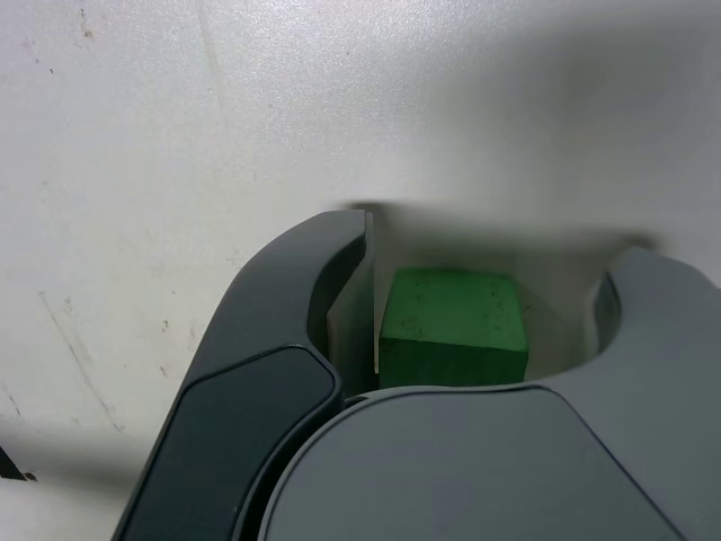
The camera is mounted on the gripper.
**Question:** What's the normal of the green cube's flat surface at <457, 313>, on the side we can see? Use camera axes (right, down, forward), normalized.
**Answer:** (-0.01, -0.87, -0.49)

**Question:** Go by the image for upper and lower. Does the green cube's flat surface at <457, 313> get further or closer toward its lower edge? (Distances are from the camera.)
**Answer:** Closer

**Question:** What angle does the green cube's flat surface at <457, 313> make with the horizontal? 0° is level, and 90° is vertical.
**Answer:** 89°

